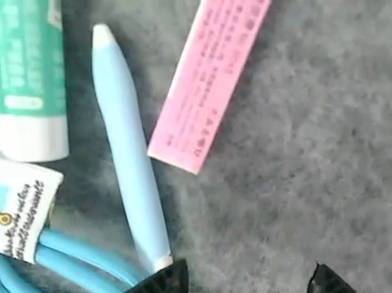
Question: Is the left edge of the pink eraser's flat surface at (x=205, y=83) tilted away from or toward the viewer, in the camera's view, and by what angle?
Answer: Away from the viewer by 2 deg.

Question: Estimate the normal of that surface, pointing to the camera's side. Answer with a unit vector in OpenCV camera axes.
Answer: x=-0.05, y=0.16, z=-0.98

